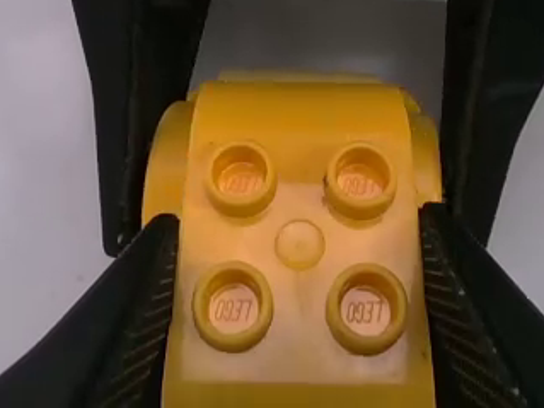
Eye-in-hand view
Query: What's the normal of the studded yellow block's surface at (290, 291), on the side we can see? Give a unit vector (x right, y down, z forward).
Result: [-0.03, -0.34, -0.94]
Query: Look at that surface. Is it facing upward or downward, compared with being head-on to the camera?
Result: Up
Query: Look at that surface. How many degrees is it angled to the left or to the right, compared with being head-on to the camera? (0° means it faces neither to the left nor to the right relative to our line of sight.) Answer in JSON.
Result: {"direction": "none", "degrees": 0}
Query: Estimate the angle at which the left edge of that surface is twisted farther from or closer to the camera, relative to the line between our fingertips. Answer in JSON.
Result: {"direction": "closer", "degrees": 1}
